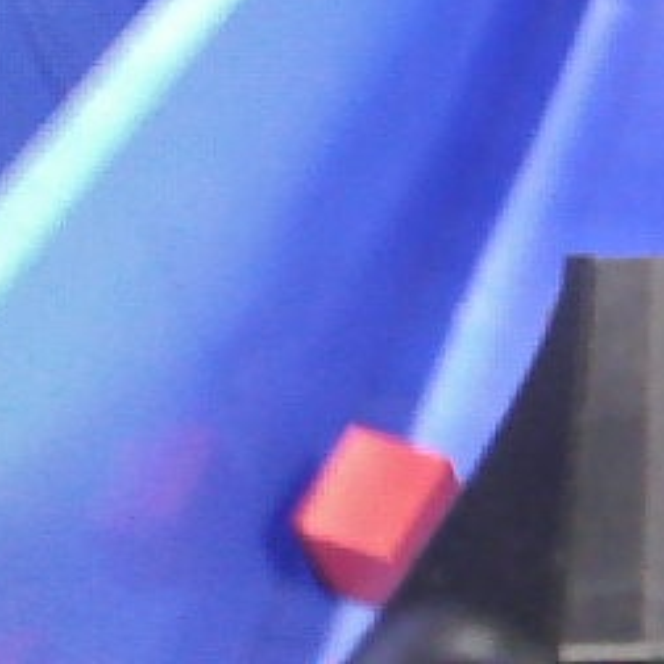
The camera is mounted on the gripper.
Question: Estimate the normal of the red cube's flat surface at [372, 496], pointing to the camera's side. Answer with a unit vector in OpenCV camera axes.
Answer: x=-0.23, y=-0.58, z=-0.78

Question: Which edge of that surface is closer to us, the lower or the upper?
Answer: lower

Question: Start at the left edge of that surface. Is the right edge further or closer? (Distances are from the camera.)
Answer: closer

